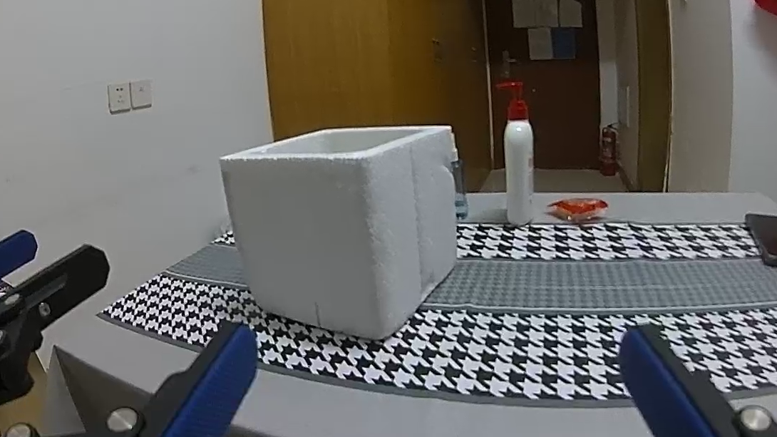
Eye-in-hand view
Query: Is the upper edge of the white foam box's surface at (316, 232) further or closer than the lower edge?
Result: Closer
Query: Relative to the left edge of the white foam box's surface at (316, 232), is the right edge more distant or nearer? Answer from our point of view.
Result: Nearer
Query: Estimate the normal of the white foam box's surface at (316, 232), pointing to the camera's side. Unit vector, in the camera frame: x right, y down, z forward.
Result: x=-0.47, y=0.31, z=-0.82
